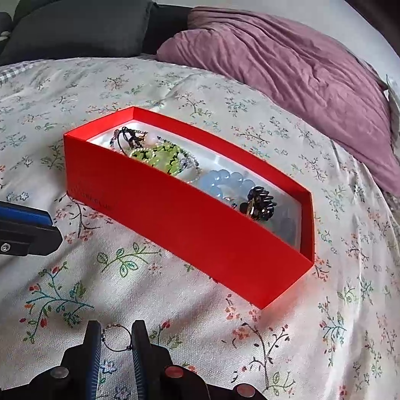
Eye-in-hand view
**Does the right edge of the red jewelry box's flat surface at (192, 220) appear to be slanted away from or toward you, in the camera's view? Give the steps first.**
Normal (right, down, forward): [-0.35, 0.46, -0.82]
Result: toward

